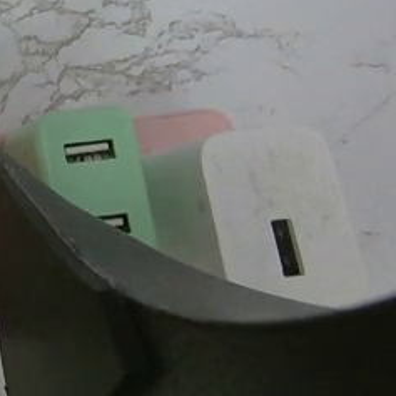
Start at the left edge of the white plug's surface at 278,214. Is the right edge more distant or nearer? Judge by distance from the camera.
more distant
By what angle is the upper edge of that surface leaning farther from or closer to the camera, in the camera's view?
farther by 3°
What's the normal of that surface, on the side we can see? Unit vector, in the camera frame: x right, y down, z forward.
(0.46, -0.05, -0.89)
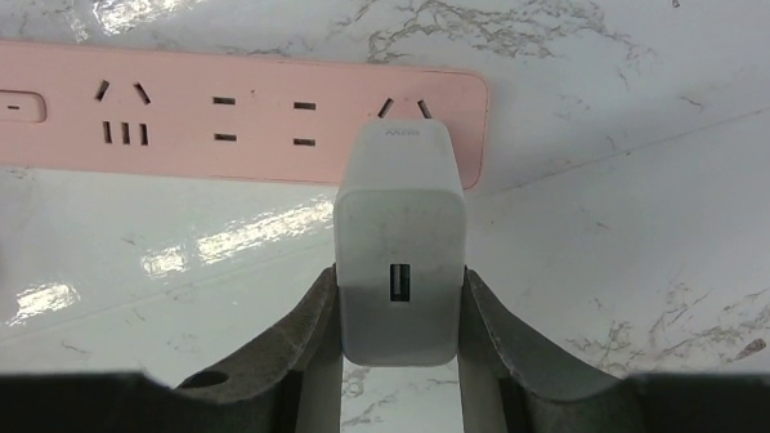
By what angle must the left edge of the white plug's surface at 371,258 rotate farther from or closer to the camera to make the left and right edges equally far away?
turn it closer to the camera by 3°
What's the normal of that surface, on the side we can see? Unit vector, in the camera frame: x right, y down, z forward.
(-0.03, 0.40, -0.92)
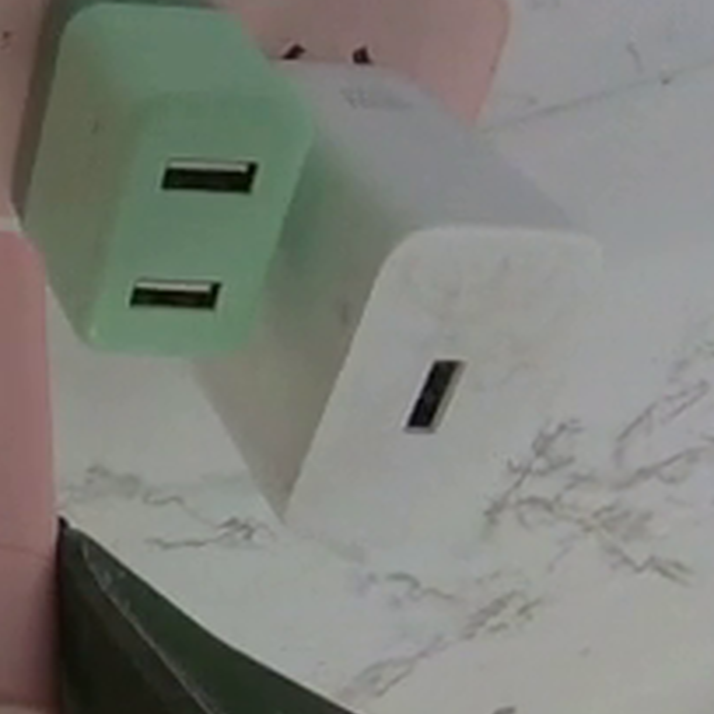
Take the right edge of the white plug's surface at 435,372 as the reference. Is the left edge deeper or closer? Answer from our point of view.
closer
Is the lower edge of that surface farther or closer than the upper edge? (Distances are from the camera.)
farther
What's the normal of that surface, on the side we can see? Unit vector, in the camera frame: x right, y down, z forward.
(0.41, 0.57, -0.71)
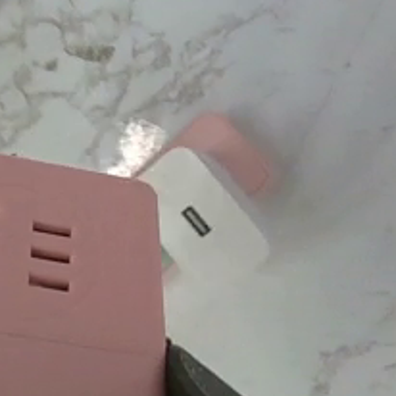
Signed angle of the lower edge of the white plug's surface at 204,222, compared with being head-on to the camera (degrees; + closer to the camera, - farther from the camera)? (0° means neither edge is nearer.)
-2
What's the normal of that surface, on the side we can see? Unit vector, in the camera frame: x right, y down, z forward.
(-0.15, 0.01, -0.99)
